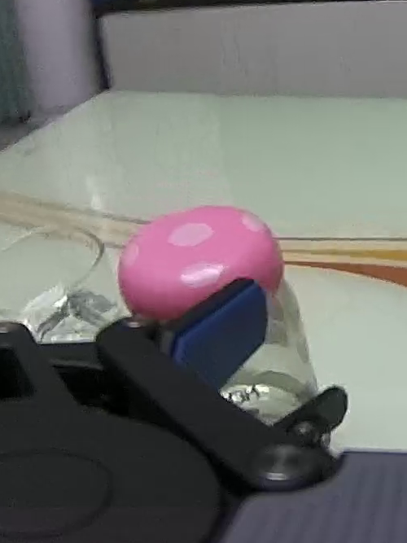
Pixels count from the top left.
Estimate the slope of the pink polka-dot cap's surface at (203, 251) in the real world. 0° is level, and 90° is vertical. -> 13 degrees.
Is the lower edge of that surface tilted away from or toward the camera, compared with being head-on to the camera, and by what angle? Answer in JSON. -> {"direction": "toward", "degrees": 47}
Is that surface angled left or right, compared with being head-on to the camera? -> Left.
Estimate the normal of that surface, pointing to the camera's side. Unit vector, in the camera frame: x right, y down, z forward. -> x=-0.17, y=-0.70, z=-0.70
